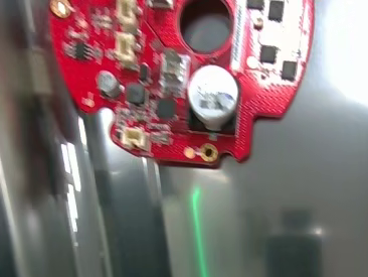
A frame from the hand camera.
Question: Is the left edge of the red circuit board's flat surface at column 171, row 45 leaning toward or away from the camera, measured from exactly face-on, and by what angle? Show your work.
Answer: Normal (right, down, forward): (-0.08, -0.20, -0.98)
Result: Away from the camera by 6 degrees

